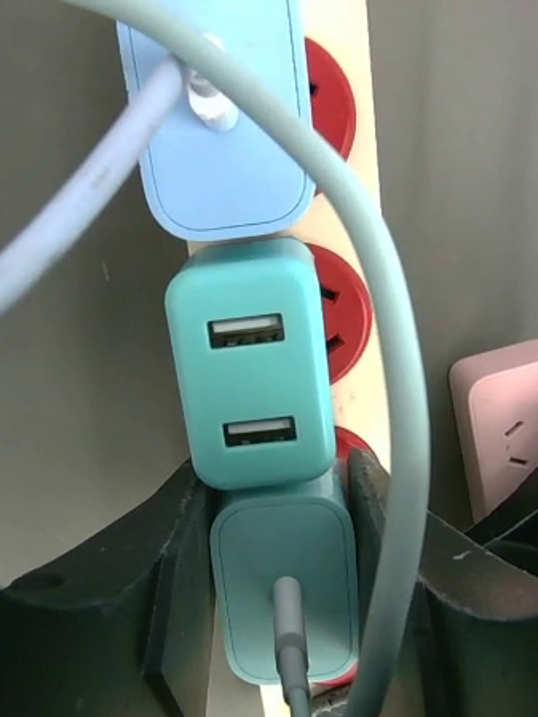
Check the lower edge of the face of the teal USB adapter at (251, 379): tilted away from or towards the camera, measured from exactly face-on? away from the camera
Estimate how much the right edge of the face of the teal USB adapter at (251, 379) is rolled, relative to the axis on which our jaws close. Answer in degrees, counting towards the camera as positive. 1
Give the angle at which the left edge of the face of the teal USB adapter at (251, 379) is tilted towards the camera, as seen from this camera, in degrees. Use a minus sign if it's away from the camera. -4
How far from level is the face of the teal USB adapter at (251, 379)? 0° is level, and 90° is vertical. 36°
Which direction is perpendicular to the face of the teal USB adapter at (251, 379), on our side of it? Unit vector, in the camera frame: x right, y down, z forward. x=-0.05, y=0.22, z=-0.97
